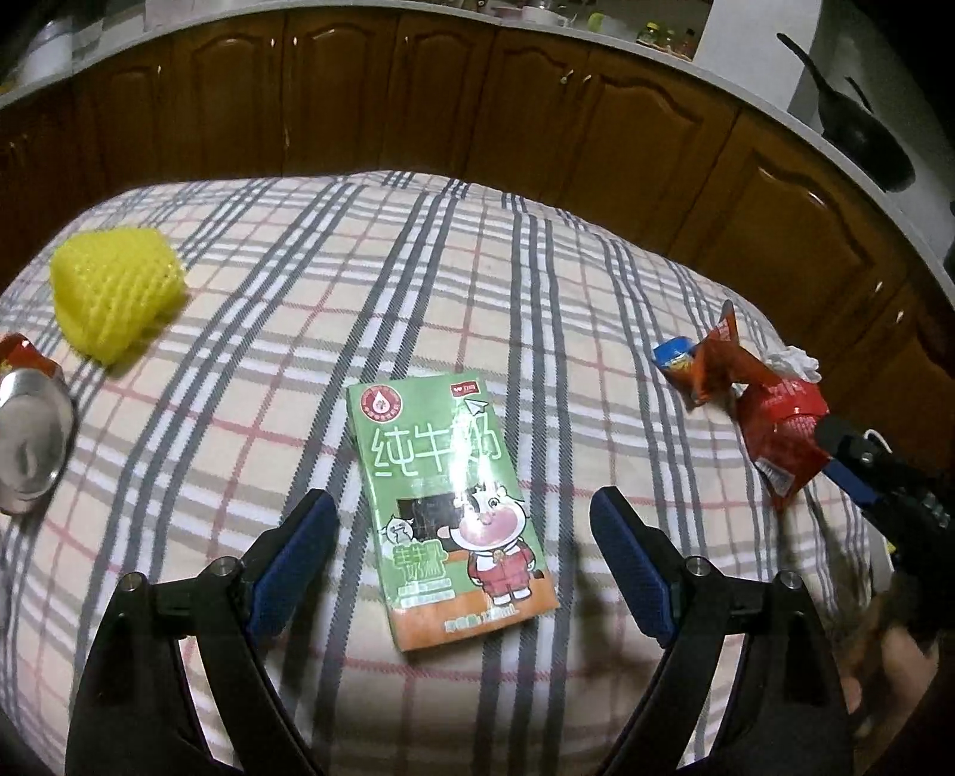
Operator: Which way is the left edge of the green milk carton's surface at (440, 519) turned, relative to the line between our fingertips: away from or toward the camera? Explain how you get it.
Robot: Normal (right, down, forward): (0.20, -0.55, -0.81)
Line between the fingertips: (1.00, 0.01, 0.06)
Result: Toward the camera
